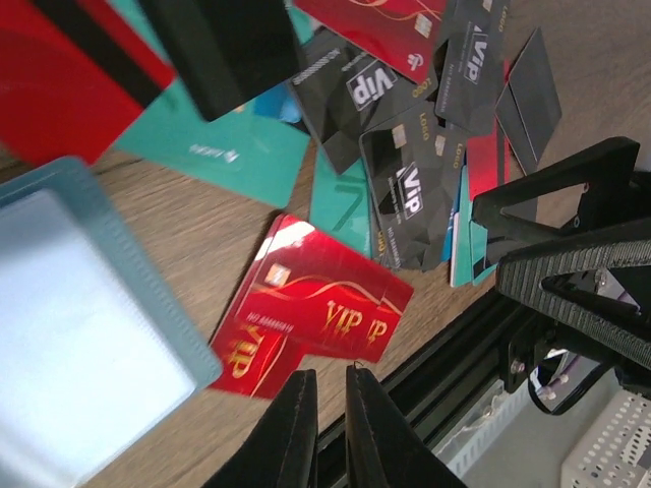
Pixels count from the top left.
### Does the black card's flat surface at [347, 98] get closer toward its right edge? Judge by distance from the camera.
no

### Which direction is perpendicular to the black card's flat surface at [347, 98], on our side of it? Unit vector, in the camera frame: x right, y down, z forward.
x=0.60, y=0.25, z=-0.76

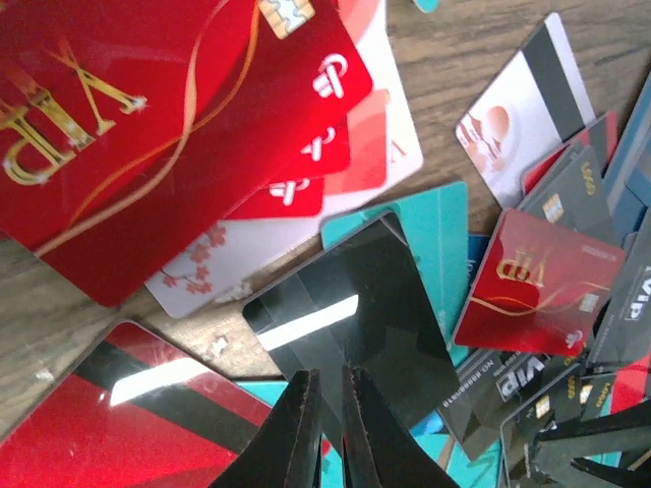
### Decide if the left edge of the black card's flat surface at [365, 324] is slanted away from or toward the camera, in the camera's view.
toward

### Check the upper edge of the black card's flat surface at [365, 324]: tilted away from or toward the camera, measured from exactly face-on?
toward

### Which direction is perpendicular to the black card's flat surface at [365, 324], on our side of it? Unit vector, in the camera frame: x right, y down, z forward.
x=0.40, y=0.30, z=-0.87

